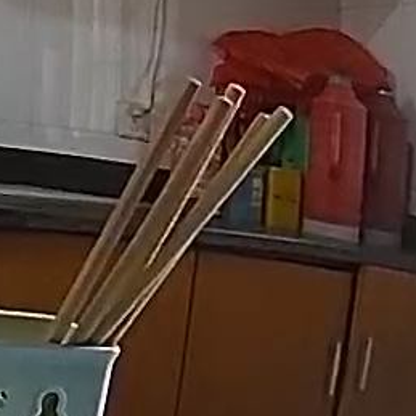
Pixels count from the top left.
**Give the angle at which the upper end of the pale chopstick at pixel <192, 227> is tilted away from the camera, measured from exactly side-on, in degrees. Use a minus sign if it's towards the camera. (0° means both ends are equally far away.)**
-9

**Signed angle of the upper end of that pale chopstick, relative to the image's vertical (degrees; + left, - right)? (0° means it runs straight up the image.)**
-37

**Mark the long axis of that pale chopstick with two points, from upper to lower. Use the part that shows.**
<281, 105> and <99, 347>

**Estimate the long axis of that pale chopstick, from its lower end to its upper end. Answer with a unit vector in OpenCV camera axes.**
(0.61, -0.78, -0.13)

